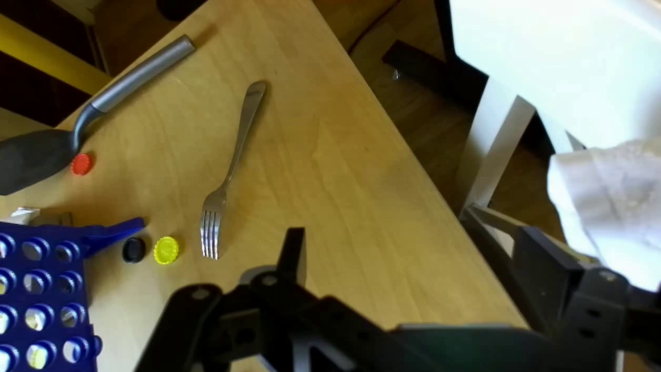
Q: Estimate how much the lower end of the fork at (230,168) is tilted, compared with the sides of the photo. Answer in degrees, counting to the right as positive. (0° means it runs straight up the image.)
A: -19
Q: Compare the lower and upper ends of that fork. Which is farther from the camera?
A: upper
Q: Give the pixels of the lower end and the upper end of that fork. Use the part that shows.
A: (199,256) and (260,81)
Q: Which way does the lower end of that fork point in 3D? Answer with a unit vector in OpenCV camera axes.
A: [-0.26, 0.93, -0.24]
